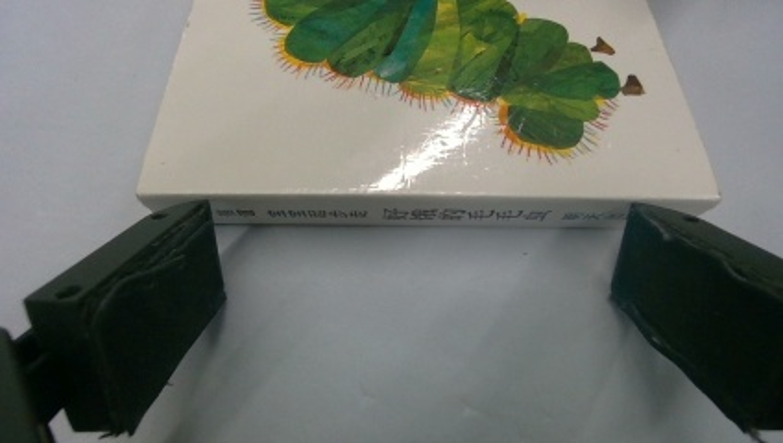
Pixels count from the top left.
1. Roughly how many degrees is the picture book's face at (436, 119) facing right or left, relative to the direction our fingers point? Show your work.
Normal (right, down, forward): (0.01, -0.39, -0.92)
Fingers: (0.00, -0.30, 0.95)
Result: 1 degree right
